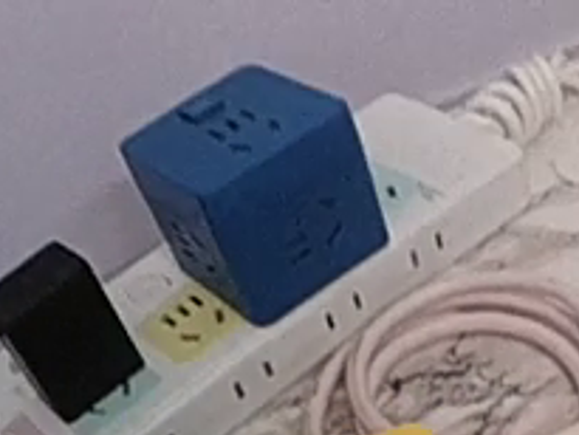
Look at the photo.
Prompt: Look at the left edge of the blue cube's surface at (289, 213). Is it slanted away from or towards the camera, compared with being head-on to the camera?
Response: towards the camera

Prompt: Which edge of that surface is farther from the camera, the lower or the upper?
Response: the lower edge

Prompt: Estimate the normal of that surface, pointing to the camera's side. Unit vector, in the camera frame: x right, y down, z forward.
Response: x=0.54, y=0.37, z=-0.76

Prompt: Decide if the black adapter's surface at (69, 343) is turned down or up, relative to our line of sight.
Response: down

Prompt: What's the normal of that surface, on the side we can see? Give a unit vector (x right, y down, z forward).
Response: x=0.56, y=0.33, z=-0.76

